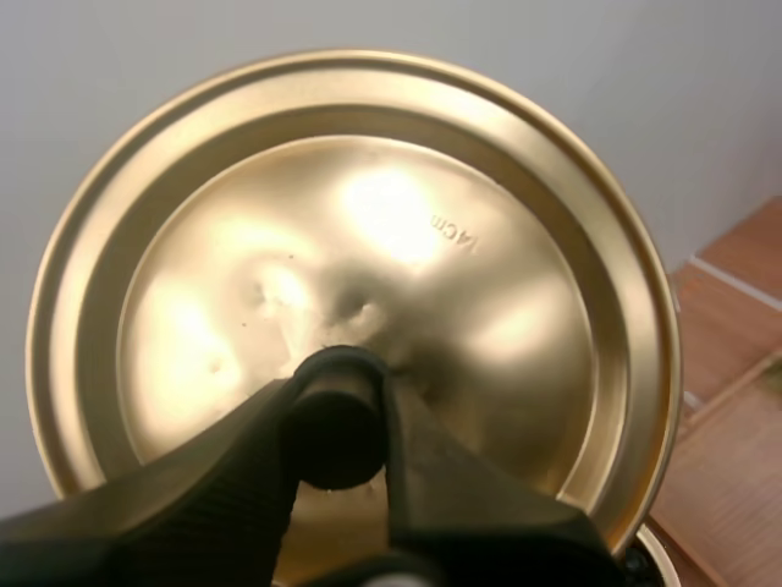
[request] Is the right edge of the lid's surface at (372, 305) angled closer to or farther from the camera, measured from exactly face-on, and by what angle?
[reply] 5° closer.
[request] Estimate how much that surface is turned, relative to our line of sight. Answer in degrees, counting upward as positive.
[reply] -8
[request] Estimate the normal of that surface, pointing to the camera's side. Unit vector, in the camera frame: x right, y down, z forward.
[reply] x=-0.05, y=0.12, z=-0.99
